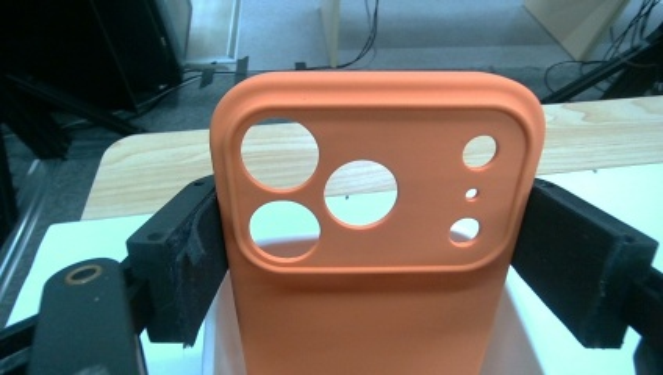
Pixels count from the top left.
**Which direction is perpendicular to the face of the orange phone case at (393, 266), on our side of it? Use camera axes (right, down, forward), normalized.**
(0.01, 0.38, -0.92)

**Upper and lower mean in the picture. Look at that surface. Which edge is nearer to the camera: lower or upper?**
Upper

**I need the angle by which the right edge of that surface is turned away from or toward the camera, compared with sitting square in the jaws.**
Away by 1 degree

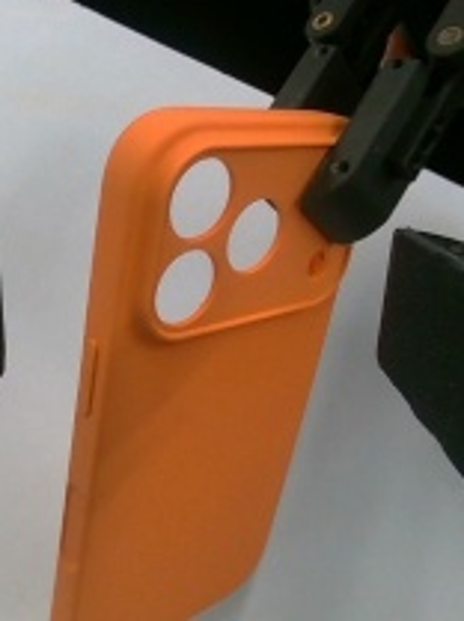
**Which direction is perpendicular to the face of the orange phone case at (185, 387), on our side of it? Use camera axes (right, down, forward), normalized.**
(0.66, 0.43, -0.62)

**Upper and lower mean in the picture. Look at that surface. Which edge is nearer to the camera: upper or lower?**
Upper

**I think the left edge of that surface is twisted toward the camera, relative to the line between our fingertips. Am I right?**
Yes

